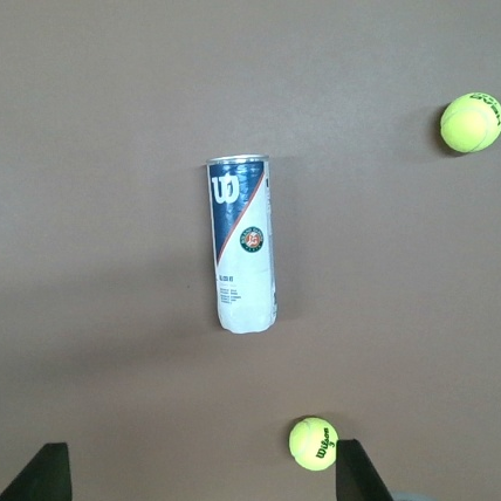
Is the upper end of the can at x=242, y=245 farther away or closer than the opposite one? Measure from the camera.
closer

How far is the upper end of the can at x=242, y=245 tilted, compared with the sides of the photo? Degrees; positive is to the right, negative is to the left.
-3

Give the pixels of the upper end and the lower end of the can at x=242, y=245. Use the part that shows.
x=237, y=155 and x=247, y=332

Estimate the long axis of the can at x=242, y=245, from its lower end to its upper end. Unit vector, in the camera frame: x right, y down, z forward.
x=-0.05, y=-0.98, z=-0.19

